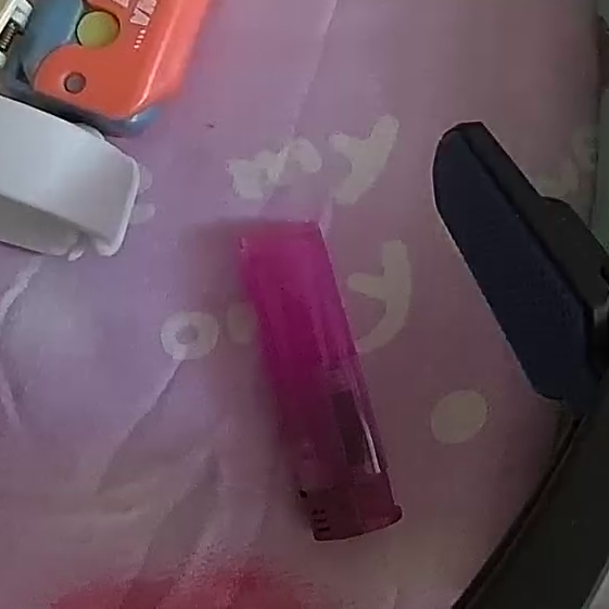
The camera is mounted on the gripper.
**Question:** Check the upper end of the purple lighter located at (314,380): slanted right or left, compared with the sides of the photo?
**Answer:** Left

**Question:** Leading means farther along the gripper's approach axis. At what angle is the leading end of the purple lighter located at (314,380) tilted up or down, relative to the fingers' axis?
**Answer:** 39° up

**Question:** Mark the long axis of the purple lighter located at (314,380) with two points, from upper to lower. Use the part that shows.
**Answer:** (269,219) and (357,537)

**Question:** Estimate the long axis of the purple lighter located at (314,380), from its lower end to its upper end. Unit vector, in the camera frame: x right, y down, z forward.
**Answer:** x=-0.28, y=-0.96, z=0.03

